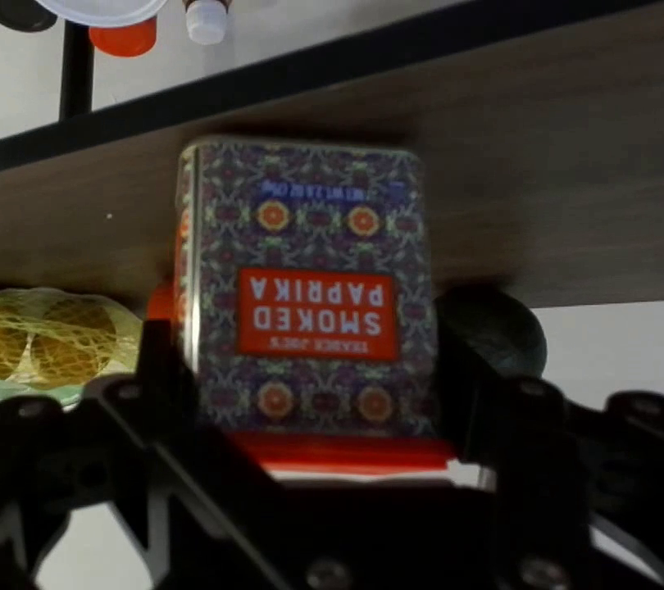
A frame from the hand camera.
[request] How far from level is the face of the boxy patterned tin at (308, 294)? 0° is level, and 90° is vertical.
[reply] 86 degrees
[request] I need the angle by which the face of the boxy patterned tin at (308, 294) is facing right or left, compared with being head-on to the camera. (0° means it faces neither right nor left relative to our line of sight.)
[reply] right by 18 degrees
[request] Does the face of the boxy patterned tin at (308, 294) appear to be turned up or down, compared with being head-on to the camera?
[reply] up
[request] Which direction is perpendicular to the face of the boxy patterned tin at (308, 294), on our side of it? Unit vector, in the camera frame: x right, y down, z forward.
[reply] x=0.33, y=-0.29, z=-0.90
